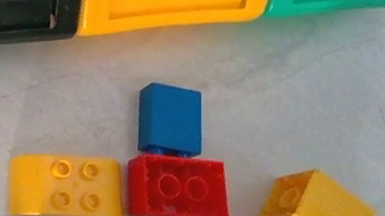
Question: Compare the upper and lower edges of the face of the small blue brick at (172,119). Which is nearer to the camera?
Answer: the lower edge

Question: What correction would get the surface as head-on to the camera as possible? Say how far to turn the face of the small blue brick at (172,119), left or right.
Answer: turn it left by 31°

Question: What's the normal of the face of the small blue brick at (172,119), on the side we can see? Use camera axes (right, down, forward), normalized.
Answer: (0.52, -0.29, -0.80)

